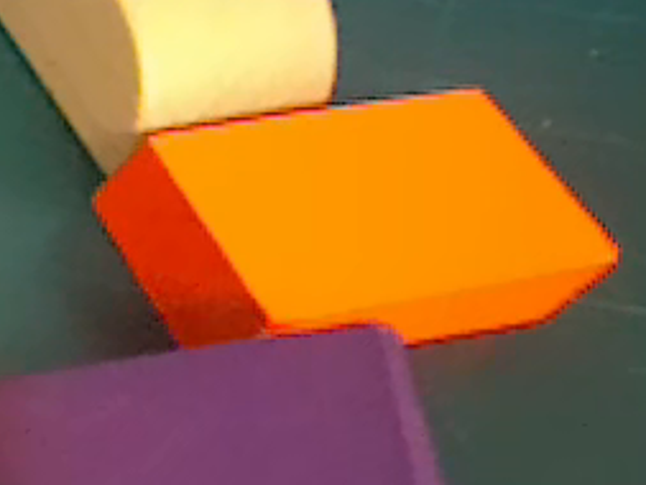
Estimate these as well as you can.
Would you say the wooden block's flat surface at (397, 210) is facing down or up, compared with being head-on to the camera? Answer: Up.
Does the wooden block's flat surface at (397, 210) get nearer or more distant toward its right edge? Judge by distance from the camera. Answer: More distant.
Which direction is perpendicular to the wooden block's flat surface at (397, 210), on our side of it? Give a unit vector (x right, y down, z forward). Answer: (0.56, -0.53, -0.64)
